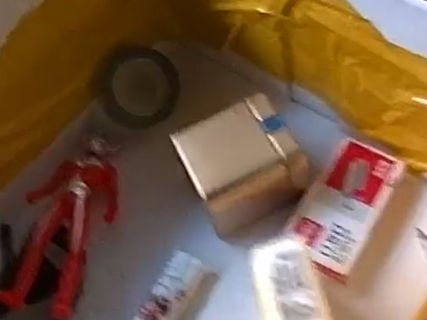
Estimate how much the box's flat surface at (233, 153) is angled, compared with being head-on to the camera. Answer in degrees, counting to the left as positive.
10
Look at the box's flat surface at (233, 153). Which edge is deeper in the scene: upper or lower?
The upper edge
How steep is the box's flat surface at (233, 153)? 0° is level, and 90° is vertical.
2°
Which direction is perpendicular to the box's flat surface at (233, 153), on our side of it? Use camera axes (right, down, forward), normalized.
[-0.19, -0.46, -0.87]
